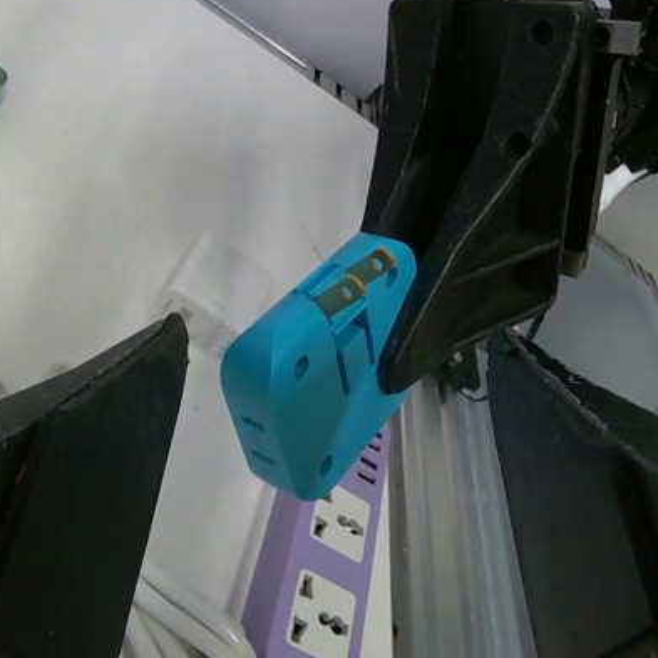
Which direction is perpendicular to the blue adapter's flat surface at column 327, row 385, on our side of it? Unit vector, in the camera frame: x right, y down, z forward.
[0.79, 0.24, -0.57]
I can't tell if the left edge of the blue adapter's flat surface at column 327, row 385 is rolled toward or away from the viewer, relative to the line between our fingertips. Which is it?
toward the viewer
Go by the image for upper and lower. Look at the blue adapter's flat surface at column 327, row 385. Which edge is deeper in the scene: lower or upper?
the lower edge
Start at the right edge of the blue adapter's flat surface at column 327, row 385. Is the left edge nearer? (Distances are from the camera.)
yep
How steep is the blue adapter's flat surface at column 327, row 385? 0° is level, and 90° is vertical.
44°
